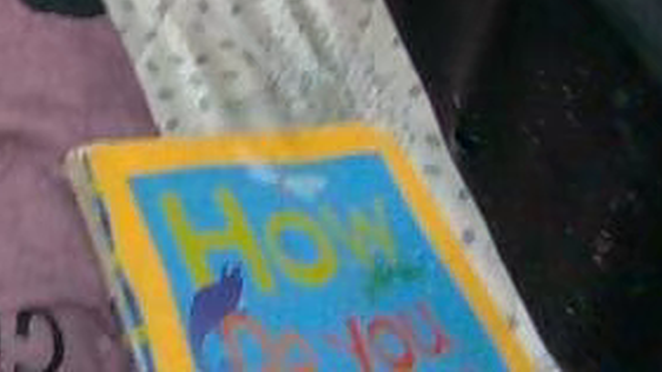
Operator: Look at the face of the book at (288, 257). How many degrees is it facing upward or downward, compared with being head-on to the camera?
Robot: up by 33 degrees
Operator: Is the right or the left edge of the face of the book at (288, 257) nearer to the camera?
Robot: left
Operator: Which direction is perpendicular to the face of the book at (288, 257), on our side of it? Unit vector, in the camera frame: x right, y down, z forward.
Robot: x=0.44, y=-0.54, z=-0.72
